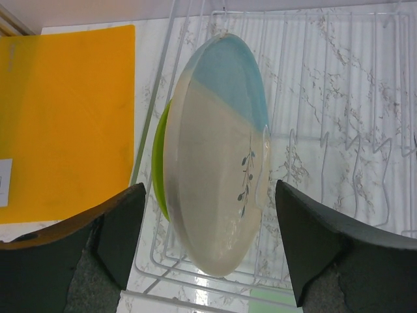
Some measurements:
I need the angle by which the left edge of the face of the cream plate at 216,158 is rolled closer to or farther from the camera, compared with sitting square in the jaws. 64° closer to the camera.
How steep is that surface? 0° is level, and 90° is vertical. 73°.
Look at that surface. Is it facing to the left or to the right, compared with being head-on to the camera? To the right.
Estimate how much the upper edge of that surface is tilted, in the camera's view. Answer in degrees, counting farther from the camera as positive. -7
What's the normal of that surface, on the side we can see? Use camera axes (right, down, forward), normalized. (0.89, 0.04, -0.45)
